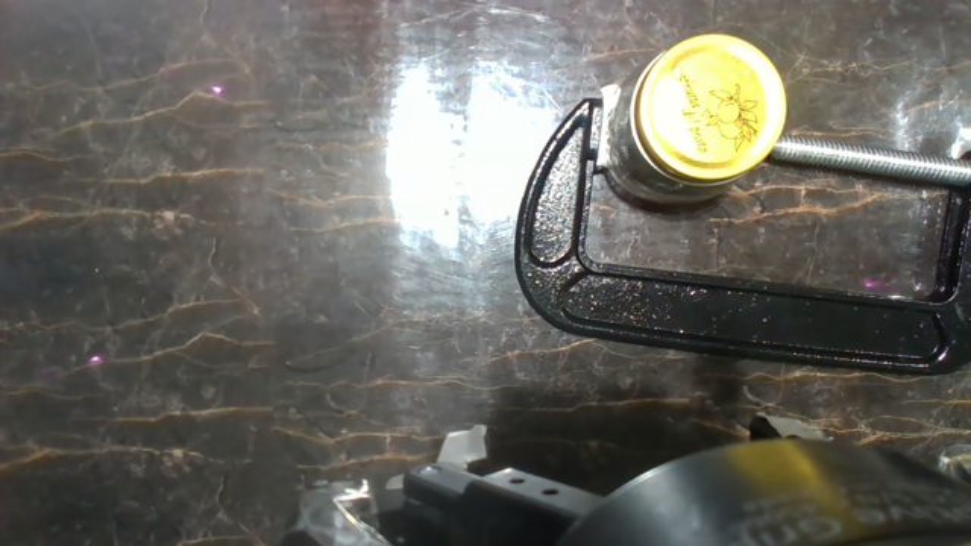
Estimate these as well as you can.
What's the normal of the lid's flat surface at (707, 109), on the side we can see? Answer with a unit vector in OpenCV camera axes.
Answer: x=-0.05, y=0.02, z=-1.00
